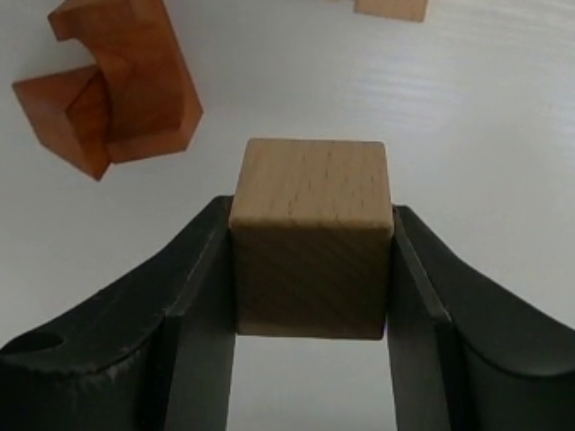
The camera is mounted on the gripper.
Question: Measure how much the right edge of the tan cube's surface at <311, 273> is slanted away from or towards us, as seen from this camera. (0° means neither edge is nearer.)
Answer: towards by 4 degrees

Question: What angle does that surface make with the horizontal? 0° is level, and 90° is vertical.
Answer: 0 degrees

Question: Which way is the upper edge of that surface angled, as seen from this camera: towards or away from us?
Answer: towards

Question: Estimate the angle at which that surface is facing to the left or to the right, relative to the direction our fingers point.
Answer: left by 4 degrees

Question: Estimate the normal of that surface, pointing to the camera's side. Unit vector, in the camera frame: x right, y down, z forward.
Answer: (-0.09, 0.58, -0.81)

